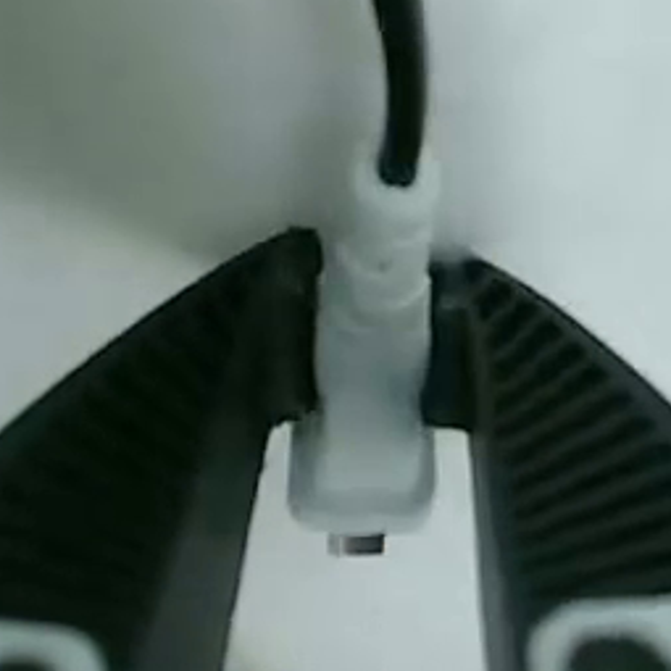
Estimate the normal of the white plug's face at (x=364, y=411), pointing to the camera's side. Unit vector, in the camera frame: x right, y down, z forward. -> [-0.08, 0.60, -0.79]
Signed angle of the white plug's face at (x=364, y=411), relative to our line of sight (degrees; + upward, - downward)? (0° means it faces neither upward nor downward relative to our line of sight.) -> -41
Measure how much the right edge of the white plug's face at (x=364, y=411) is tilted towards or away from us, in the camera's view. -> 4 deg towards.
